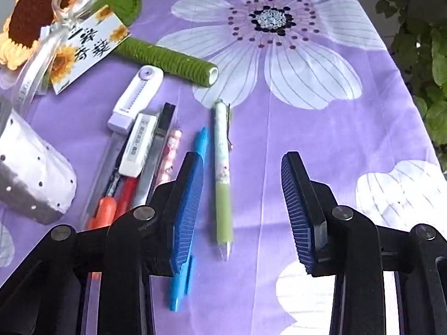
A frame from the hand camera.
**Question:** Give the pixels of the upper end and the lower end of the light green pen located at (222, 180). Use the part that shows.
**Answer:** (220, 99) and (226, 260)

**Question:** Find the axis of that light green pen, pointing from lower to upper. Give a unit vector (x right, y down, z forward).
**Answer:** x=-0.03, y=-0.90, z=0.43

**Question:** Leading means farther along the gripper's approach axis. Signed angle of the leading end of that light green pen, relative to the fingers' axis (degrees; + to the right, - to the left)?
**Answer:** -4

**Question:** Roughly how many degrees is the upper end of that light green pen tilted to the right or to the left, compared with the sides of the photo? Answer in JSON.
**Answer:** {"direction": "left", "degrees": 2}

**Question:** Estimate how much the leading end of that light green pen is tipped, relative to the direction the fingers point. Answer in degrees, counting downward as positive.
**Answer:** -33

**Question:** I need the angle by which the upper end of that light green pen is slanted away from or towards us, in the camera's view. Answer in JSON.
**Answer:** {"direction": "away", "degrees": 25}

